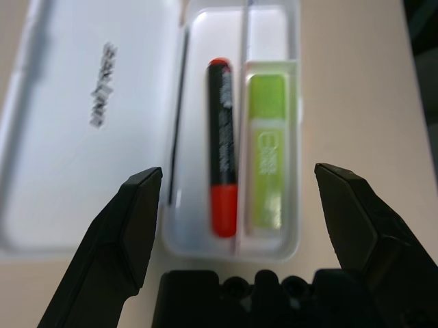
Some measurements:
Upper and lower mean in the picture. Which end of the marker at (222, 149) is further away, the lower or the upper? the upper end
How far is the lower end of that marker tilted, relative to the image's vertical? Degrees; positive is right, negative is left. 3
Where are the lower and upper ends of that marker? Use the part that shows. (226, 237) and (217, 58)
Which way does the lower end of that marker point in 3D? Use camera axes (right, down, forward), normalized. x=0.05, y=0.97, z=-0.23
